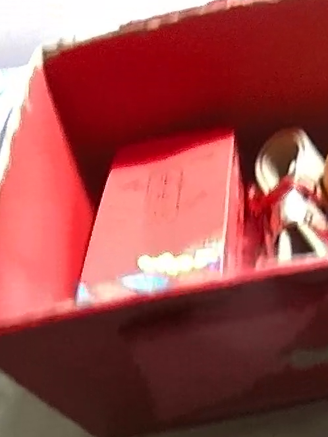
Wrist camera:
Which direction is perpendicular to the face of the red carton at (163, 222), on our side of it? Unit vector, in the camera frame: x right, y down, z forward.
[-0.29, -0.62, -0.73]

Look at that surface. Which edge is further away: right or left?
the left edge

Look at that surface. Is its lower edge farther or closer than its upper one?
closer

